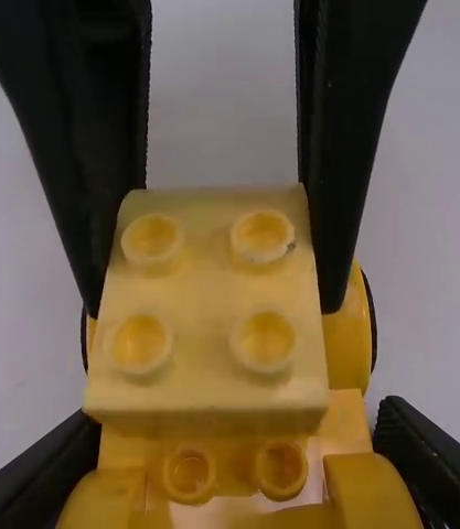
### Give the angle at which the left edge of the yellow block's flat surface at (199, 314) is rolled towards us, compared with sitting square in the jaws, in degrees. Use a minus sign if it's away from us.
-4

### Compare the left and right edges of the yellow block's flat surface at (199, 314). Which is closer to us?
Right

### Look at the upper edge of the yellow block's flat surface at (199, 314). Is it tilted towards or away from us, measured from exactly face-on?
Away

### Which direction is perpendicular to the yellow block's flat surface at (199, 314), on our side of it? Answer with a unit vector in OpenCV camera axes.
[-0.10, -0.34, -0.94]

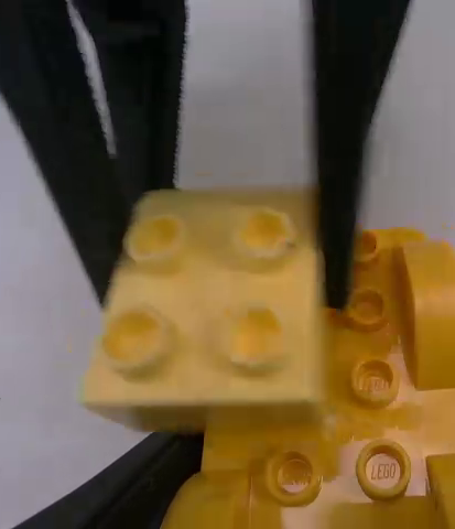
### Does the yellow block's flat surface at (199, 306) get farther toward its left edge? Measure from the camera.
Yes

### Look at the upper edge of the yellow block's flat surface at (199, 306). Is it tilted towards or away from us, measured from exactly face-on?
Away

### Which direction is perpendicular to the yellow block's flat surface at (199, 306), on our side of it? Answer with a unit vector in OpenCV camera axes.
[-0.26, -0.46, -0.85]

